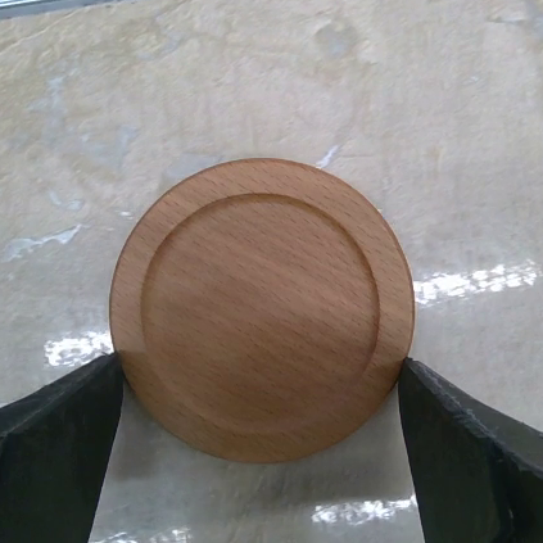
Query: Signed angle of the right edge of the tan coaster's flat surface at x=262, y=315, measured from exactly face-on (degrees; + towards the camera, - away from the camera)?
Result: 1
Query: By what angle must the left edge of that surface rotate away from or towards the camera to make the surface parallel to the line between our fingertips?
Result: Turn it away from the camera by 1 degree
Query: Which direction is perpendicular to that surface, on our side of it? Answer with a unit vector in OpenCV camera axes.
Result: x=0.00, y=0.02, z=-1.00
